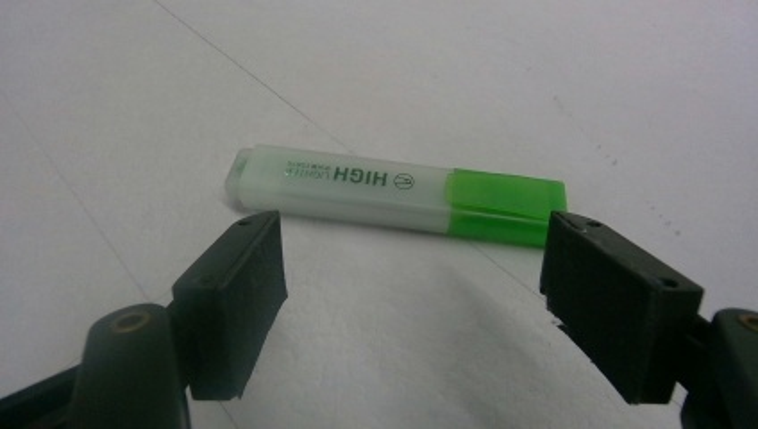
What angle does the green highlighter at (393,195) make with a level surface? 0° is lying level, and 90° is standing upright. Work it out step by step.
Ends: right (564,219); left (227,172)
Axis, left to right (right, down, forward): [0.99, 0.14, -0.07]
Up: [0.00, -0.53, -0.85]
Result: 1 degree
